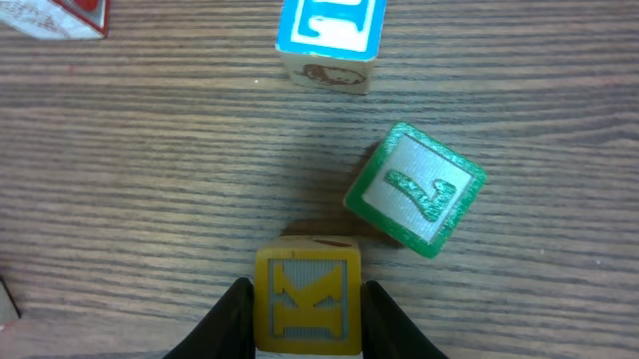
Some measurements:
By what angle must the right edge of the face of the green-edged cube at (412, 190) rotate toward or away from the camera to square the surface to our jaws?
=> turn it away from the camera by 6°
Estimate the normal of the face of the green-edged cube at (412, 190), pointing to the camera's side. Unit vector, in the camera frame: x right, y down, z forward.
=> [-0.11, -0.04, -0.99]
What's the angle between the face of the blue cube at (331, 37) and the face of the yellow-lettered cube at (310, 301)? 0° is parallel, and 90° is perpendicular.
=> 6°
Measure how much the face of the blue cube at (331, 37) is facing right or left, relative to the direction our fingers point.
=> left by 6°
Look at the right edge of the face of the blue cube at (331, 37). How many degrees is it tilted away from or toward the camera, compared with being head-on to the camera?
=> toward by 3°
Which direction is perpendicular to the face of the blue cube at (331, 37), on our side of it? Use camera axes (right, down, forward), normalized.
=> [-0.08, -0.02, -1.00]
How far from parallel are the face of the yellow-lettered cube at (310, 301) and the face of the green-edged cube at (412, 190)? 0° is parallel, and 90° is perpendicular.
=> 5°
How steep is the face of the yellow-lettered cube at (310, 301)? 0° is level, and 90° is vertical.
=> 3°
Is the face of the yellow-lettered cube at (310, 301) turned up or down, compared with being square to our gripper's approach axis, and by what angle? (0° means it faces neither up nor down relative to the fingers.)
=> up by 31°
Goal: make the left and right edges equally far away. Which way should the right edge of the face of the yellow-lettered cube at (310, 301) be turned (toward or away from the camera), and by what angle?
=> turn it away from the camera by 5°
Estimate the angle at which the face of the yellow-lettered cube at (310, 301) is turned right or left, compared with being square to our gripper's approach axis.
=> left by 5°
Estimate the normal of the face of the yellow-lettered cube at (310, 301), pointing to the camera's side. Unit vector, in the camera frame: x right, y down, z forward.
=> [-0.06, -0.11, -0.99]
